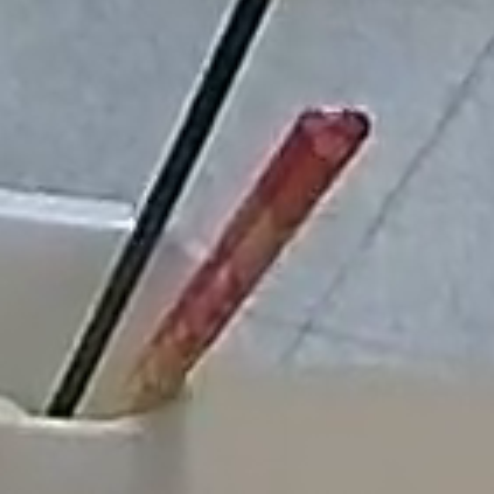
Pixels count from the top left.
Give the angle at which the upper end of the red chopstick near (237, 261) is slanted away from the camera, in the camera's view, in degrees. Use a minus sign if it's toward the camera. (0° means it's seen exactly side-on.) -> -52
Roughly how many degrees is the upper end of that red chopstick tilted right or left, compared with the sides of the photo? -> right by 35 degrees
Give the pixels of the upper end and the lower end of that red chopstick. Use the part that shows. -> (347, 102) and (125, 418)
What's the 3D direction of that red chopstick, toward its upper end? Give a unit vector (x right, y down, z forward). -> x=0.36, y=-0.53, z=-0.77
